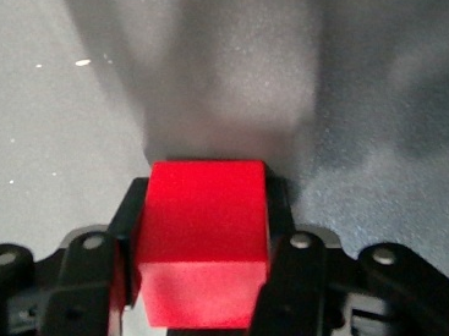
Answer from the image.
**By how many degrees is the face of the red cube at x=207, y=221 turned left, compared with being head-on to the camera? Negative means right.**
4

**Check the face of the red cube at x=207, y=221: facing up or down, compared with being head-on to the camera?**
up

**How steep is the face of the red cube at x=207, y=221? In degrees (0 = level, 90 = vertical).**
90°

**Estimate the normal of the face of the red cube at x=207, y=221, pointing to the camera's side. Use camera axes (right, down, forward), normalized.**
[-0.04, -0.64, -0.77]

